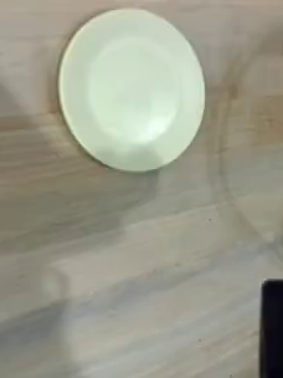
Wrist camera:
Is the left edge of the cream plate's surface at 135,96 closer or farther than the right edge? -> closer
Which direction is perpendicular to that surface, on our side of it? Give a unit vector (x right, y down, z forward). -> (0.43, 0.16, -0.89)
